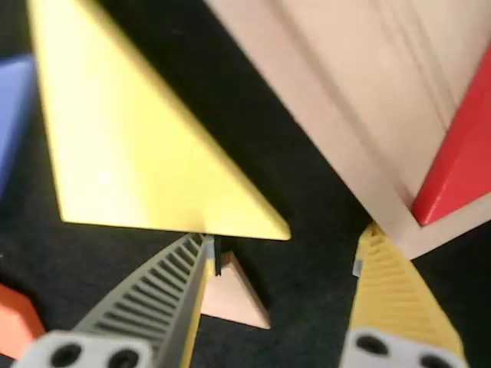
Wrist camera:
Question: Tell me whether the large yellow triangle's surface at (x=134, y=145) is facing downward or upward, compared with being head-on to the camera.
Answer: downward

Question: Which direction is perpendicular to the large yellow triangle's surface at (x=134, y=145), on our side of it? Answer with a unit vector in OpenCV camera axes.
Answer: (0.02, 0.49, -0.87)

